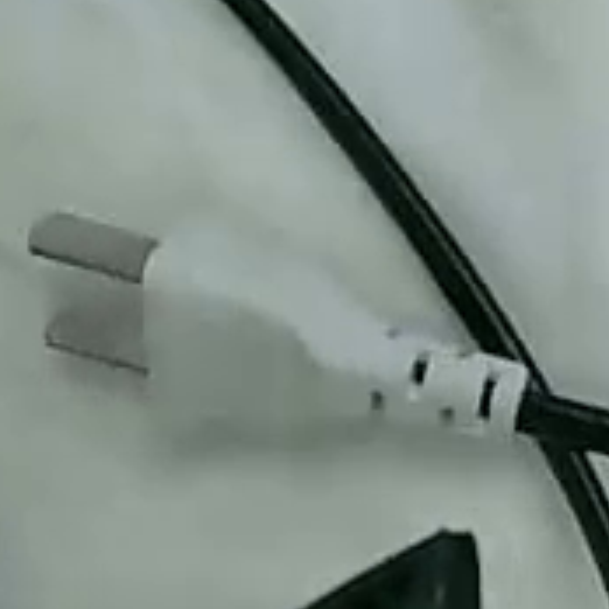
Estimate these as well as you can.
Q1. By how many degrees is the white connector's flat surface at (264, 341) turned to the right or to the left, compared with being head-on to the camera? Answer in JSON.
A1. {"direction": "left", "degrees": 20}

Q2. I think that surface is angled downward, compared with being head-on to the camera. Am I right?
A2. Yes.

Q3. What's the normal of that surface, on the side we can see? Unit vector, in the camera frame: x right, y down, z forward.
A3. [-0.32, 0.19, -0.93]

